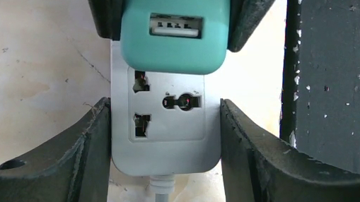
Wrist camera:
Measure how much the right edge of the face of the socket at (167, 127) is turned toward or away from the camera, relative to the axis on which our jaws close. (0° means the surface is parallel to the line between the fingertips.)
away by 7°
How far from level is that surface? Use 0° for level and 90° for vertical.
8°
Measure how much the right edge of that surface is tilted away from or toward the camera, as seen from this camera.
away by 7°
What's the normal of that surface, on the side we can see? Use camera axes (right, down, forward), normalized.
x=0.16, y=0.05, z=-0.99
